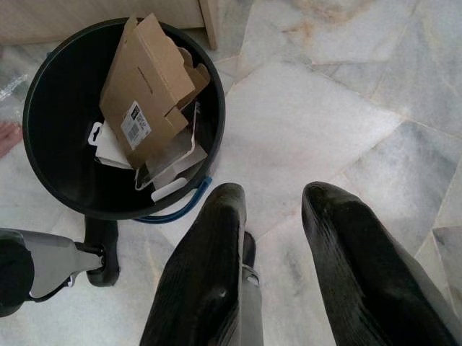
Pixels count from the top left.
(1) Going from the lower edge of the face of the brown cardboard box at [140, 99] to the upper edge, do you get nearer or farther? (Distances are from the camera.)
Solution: Nearer.
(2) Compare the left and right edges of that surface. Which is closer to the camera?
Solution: Right.
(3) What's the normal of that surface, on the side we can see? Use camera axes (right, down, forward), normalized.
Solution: [-0.60, 0.54, -0.60]
